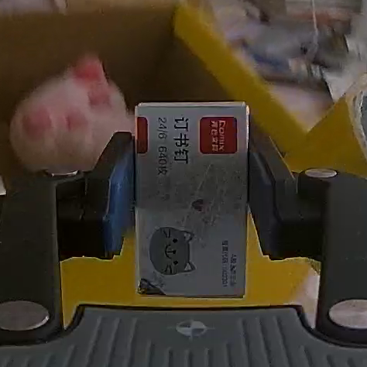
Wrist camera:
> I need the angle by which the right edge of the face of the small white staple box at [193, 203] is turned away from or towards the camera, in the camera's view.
2 degrees towards.
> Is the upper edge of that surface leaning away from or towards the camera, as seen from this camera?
Towards.
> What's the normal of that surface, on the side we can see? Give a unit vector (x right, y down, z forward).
x=-0.05, y=0.26, z=-0.97
